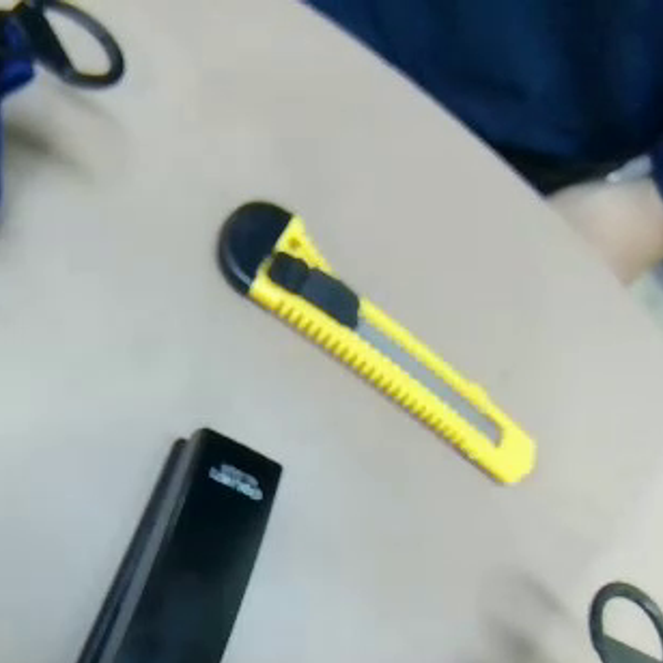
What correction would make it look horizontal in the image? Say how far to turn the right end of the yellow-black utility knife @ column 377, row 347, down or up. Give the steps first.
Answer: Ends: right column 527, row 474; left column 219, row 231
Result: turn it up by 38 deg
